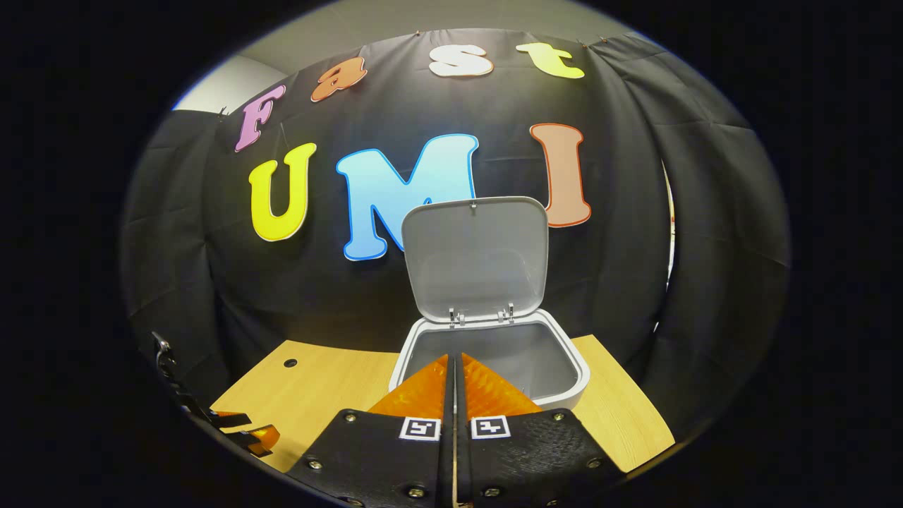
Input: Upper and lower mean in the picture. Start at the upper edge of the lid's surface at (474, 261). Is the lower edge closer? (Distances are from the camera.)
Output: No
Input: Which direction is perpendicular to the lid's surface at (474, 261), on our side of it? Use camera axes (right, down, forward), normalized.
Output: (-0.06, 0.34, -0.94)
